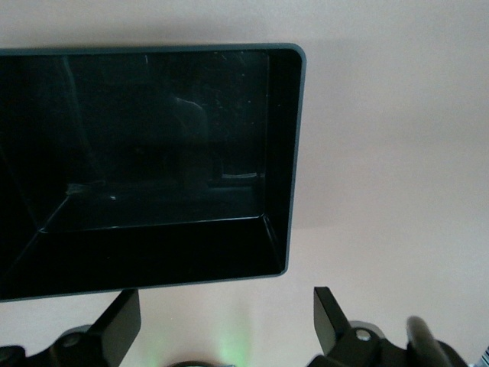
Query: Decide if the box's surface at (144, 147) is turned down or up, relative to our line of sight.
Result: Down.
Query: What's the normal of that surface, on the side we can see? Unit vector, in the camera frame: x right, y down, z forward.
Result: (0.09, 0.52, -0.85)
